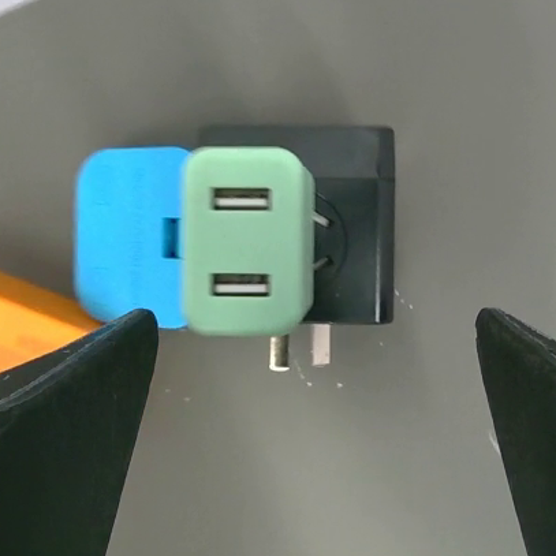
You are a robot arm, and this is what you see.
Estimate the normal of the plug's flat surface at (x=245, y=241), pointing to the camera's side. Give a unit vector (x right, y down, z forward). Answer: (-0.05, 0.09, -1.00)
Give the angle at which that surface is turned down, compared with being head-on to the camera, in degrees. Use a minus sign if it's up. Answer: 1
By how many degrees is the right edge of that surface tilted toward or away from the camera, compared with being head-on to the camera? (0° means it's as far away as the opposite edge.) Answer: toward by 6 degrees
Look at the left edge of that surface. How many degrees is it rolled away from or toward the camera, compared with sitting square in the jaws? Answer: toward by 2 degrees
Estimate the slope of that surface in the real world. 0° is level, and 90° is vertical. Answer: 3 degrees
